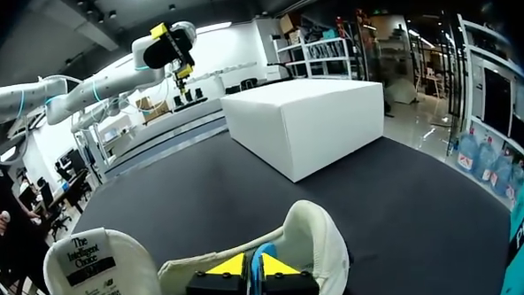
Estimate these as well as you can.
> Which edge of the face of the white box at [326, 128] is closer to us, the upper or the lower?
Upper.
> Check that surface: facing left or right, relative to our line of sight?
Right.
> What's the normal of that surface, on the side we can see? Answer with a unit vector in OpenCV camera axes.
(0.45, 0.31, -0.84)
